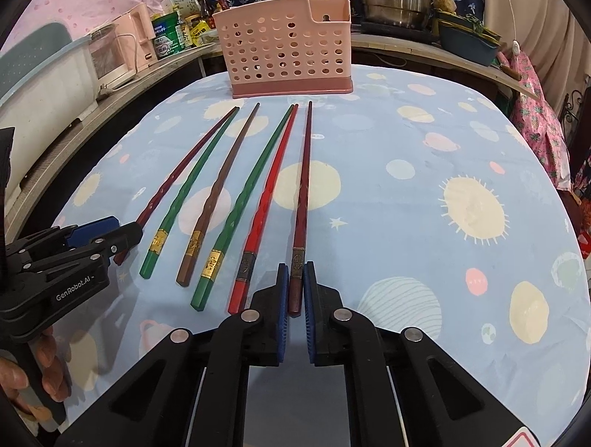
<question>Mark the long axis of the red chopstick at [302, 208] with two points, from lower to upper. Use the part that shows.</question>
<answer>[293, 316] and [310, 101]</answer>
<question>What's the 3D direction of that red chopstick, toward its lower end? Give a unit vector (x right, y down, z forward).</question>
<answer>x=-0.08, y=0.81, z=-0.58</answer>
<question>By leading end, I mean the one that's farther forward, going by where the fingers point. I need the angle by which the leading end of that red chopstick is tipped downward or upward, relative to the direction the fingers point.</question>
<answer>37 degrees upward</answer>
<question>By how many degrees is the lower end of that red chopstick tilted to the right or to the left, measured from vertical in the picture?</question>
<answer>5 degrees to the left</answer>
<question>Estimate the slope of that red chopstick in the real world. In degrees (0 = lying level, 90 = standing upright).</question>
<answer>0 degrees</answer>
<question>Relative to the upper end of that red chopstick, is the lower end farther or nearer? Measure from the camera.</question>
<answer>nearer</answer>
